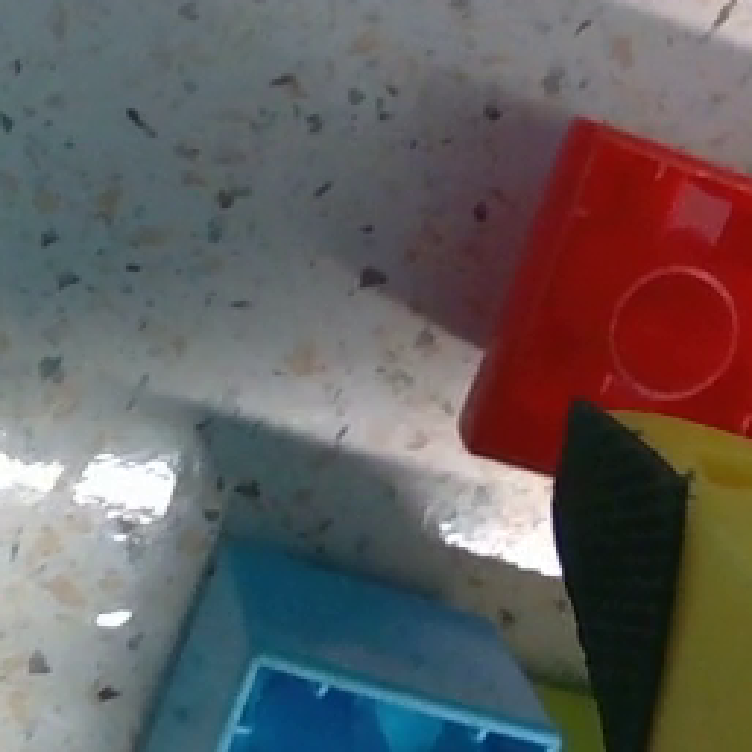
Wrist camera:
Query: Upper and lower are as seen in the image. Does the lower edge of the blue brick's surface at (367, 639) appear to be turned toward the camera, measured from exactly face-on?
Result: Yes
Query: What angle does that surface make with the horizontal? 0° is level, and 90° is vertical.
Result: 87°
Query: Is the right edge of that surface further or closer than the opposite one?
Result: Further
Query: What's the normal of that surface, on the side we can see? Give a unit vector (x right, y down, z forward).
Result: (0.34, -0.91, -0.23)
